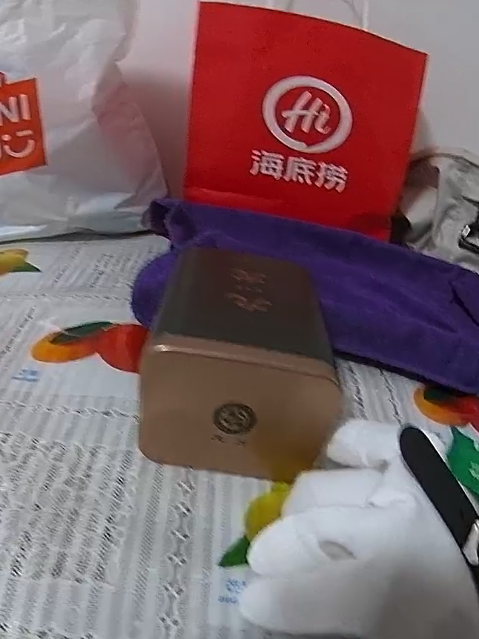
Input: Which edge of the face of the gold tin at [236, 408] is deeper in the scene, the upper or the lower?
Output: Lower.
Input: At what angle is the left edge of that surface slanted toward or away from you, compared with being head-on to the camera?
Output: 2 degrees away.
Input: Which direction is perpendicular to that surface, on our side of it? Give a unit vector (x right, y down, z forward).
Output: x=-0.01, y=0.43, z=-0.90
